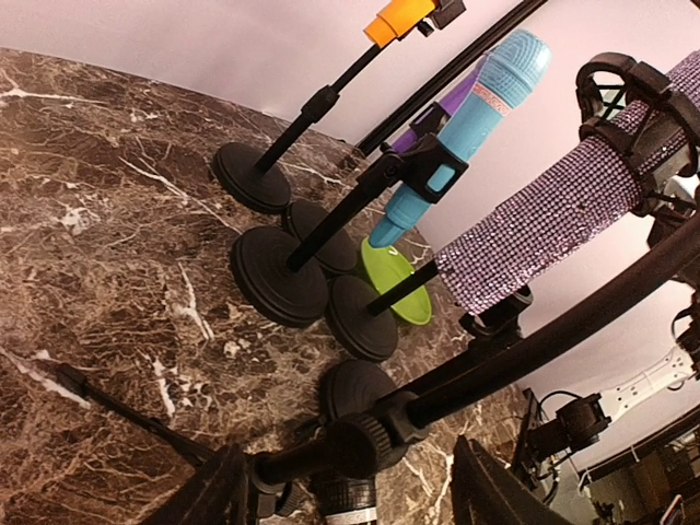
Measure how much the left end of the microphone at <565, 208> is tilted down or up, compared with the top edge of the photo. down by 37 deg
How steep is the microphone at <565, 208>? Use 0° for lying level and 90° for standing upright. 89 deg
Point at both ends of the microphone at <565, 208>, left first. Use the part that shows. <449, 290> and <675, 119>
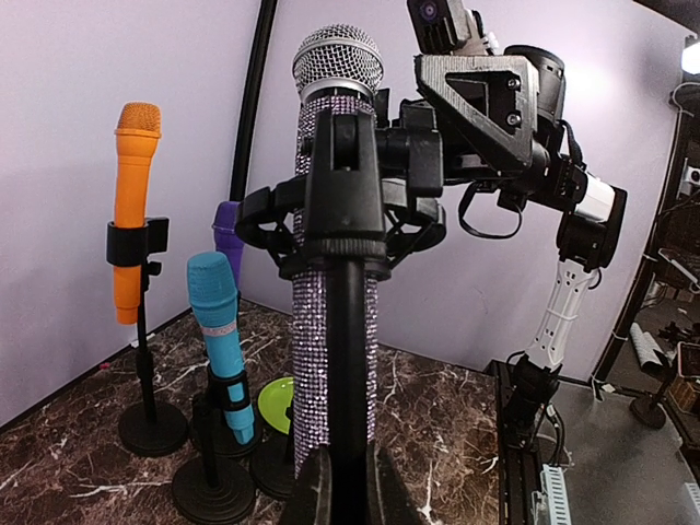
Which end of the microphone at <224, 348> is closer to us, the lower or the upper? upper
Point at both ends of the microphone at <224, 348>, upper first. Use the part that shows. <205, 252> and <248, 443>
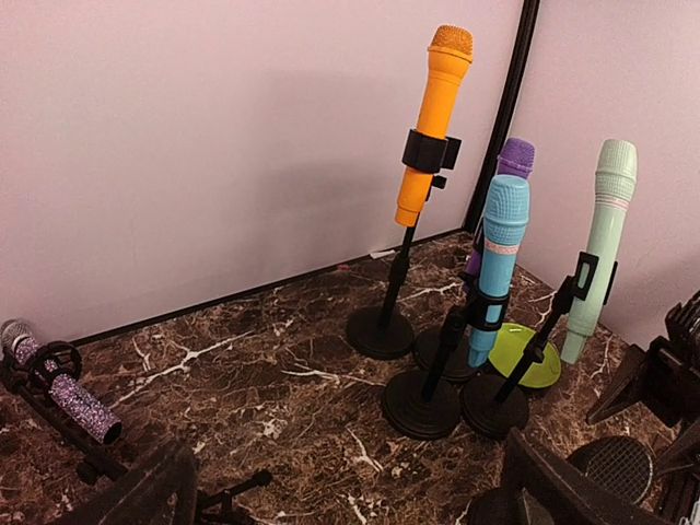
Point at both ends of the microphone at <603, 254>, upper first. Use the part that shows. <622, 140> and <569, 363>
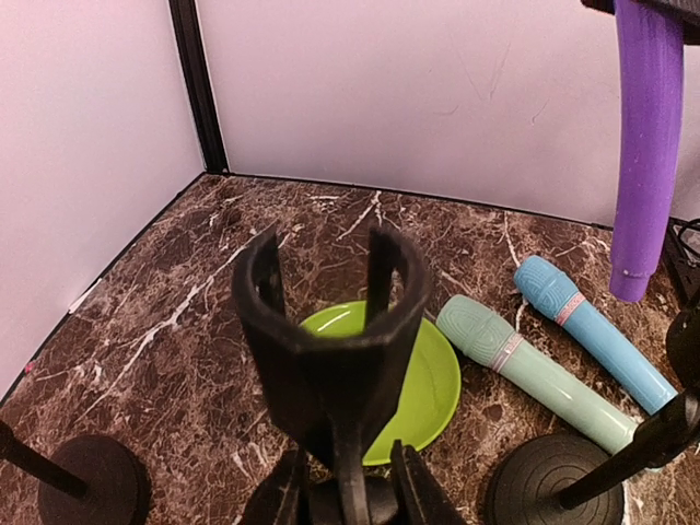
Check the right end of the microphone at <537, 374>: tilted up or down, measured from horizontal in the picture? down
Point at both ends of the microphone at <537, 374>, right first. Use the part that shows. <629, 444> and <444, 305>
